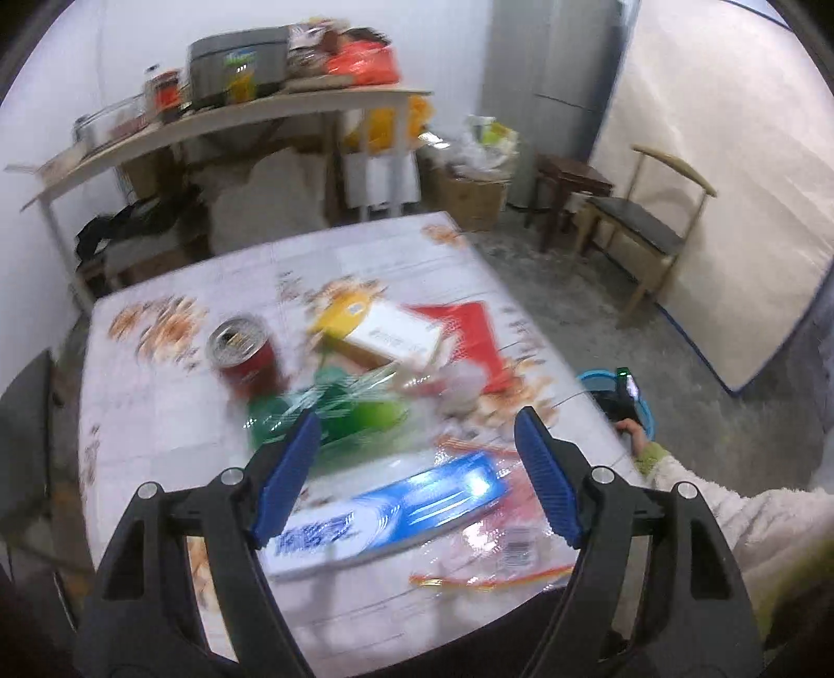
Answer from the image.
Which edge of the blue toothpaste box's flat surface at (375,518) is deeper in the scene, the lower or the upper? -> upper
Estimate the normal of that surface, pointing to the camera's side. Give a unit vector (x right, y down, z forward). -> [0.04, -0.67, -0.74]
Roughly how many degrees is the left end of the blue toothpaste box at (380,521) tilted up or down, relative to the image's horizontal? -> 20° down
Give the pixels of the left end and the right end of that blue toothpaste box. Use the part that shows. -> (258,557) and (496,469)
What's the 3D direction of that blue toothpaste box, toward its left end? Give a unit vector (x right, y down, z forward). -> [-0.91, 0.29, -0.31]
